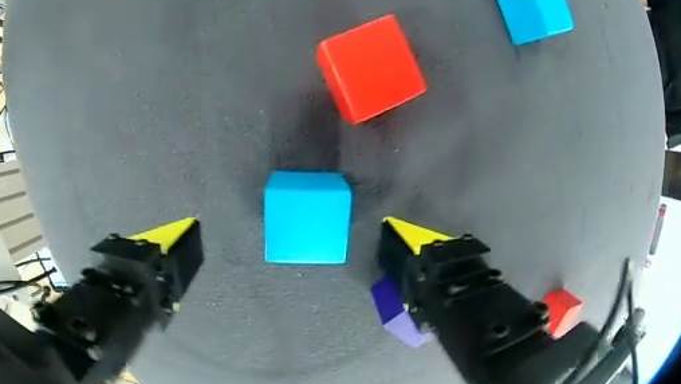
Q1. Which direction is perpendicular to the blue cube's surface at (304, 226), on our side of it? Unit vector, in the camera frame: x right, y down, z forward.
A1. (0.13, 0.28, -0.95)

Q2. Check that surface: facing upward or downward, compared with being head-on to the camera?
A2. Downward.

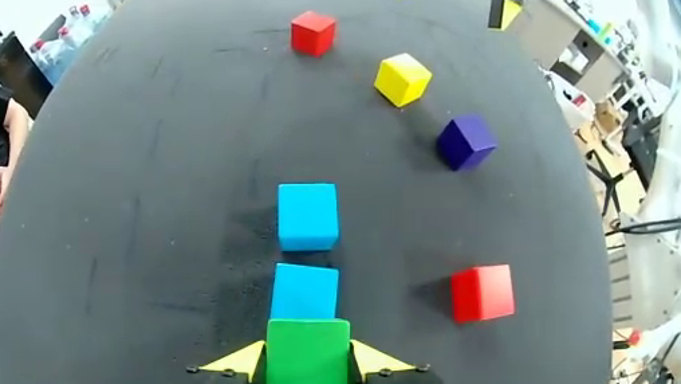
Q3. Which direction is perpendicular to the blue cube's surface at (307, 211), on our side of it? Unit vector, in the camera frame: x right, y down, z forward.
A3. (0.14, -0.43, -0.89)

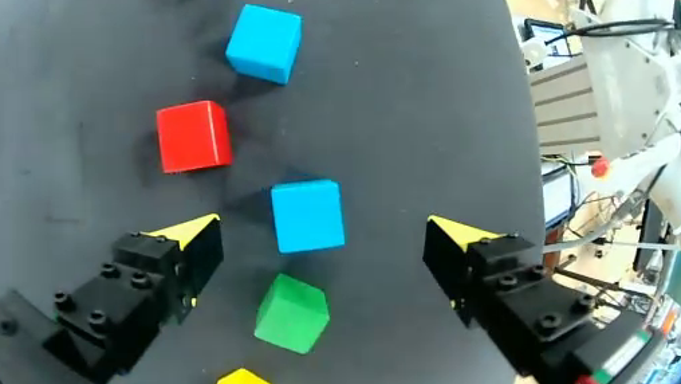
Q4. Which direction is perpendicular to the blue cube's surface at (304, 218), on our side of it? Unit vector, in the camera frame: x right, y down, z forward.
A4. (0.15, 0.09, -0.98)

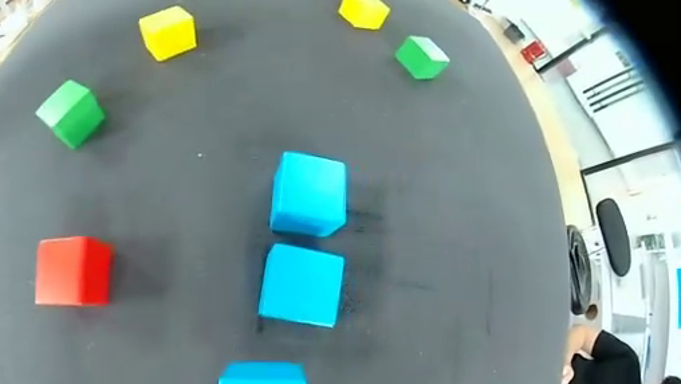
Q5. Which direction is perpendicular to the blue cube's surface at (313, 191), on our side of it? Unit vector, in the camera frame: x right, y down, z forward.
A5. (0.33, -0.33, -0.88)

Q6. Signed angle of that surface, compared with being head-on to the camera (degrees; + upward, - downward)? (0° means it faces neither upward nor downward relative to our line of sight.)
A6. 21

